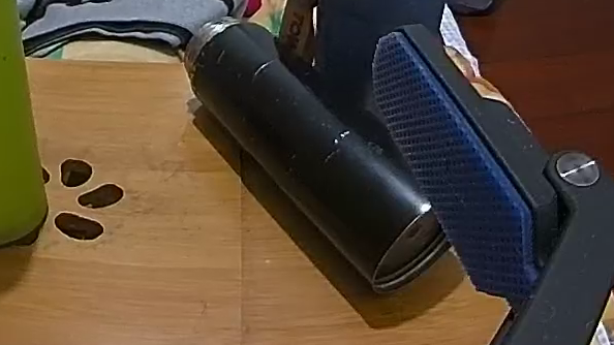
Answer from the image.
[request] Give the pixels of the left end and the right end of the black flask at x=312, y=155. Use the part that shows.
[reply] x=196, y=39 and x=429, y=267
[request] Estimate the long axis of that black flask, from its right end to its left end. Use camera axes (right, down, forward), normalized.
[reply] [-0.56, -0.59, 0.58]
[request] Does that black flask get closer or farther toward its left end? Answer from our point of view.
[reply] Farther.
